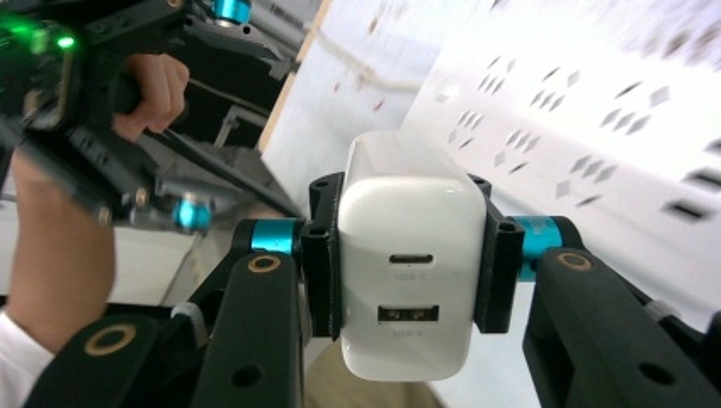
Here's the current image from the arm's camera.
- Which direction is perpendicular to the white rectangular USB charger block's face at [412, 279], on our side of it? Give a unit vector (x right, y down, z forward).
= (-0.03, 0.30, -0.95)
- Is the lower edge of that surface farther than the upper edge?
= Yes
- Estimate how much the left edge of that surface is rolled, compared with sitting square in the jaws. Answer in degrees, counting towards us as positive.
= -2
